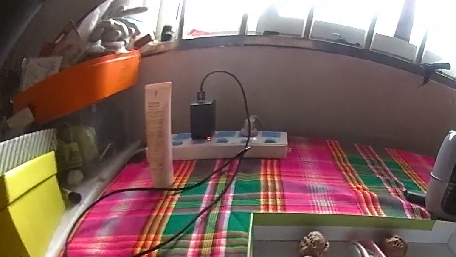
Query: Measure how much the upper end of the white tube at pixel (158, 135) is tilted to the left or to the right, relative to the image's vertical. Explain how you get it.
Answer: Ends: upper (157, 82); lower (164, 188)
Result: left by 4°
